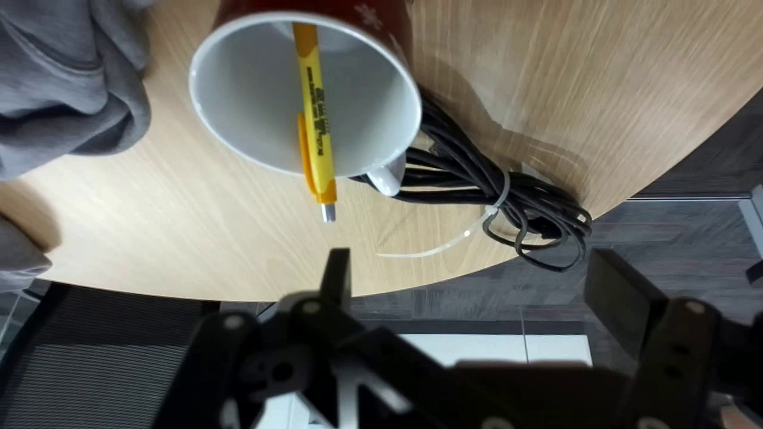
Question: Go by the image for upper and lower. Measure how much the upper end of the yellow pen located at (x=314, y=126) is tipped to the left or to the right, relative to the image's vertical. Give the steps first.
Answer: Ends: upper (x=304, y=22); lower (x=324, y=221)
Result: to the left by 6°

